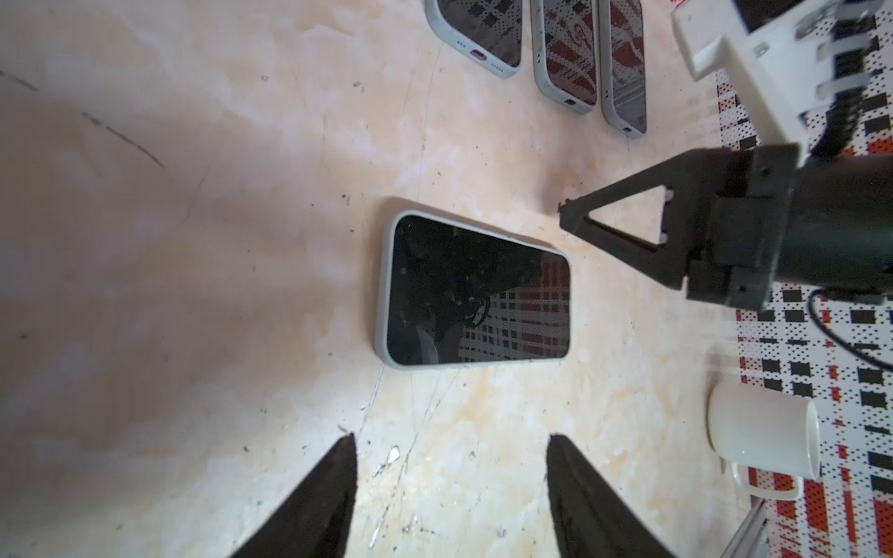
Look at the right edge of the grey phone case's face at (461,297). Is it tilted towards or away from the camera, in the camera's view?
away
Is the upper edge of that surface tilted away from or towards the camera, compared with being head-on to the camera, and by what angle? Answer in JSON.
{"direction": "none", "degrees": 0}
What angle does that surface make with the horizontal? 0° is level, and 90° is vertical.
1°
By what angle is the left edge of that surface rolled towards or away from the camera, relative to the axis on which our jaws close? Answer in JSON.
{"direction": "towards", "degrees": 35}
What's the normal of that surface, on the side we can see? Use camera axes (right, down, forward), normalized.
[0.57, -0.05, -0.82]
